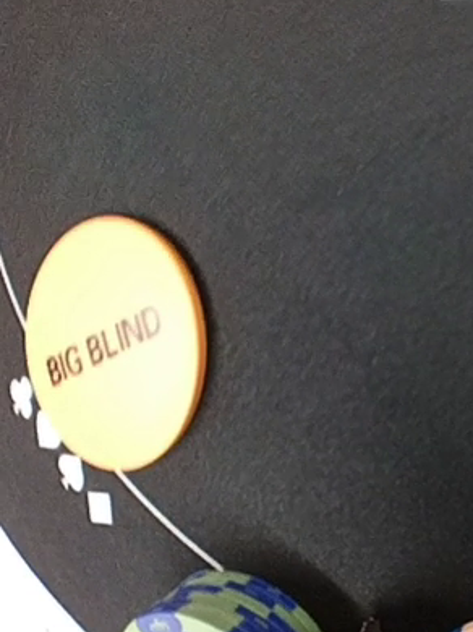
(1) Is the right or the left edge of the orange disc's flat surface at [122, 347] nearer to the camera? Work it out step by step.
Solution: Normal (right, down, forward): (-0.49, 0.01, -0.87)
Result: right
